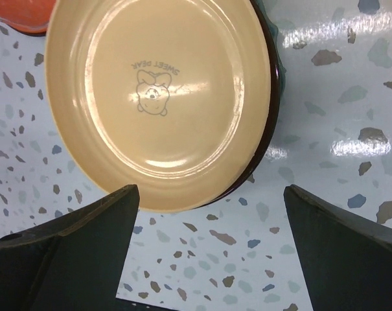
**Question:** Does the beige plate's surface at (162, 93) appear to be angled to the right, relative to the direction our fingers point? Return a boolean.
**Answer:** false

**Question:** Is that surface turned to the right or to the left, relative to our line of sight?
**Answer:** left

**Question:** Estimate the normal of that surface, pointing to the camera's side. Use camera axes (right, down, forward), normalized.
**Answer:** [-0.45, 0.24, -0.86]

